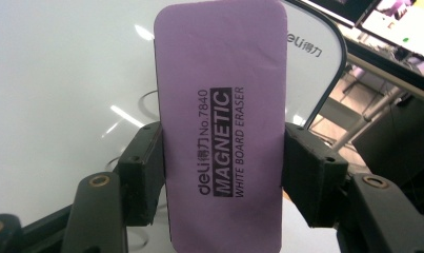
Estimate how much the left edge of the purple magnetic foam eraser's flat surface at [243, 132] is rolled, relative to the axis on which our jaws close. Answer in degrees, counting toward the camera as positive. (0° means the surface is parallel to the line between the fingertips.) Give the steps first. Normal (right, down, forward): x=-0.04, y=0.18, z=-0.98
Line between the fingertips: x=1.00, y=0.01, z=0.06
Result: -5
